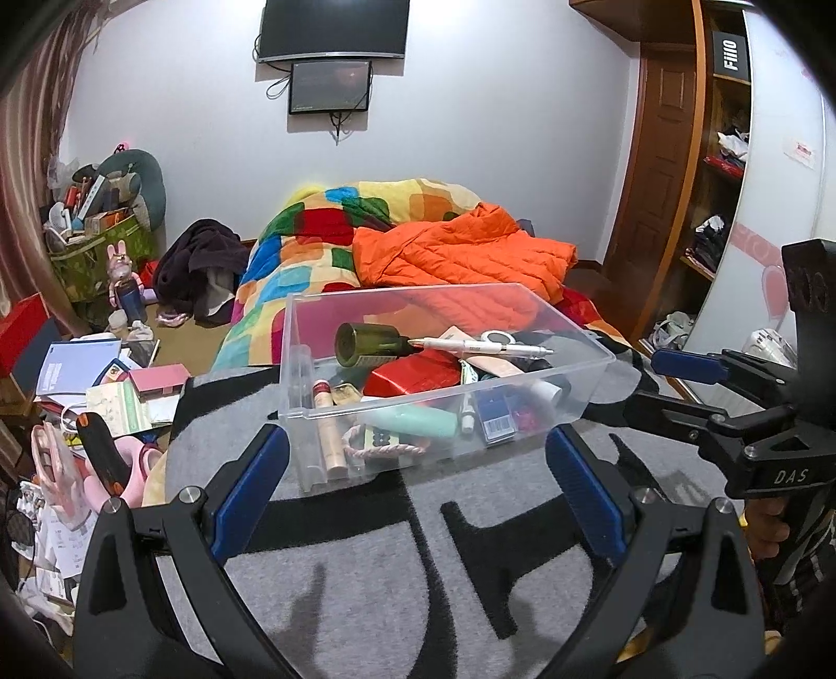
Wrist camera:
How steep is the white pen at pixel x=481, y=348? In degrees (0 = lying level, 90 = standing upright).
3 deg.
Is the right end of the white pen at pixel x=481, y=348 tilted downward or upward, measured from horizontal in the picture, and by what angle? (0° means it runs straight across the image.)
Downward by 5 deg.
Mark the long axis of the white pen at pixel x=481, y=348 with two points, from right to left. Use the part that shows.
x=553, y=353 and x=408, y=342
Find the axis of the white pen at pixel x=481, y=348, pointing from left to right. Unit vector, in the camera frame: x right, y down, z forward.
x=0.99, y=0.08, z=-0.07
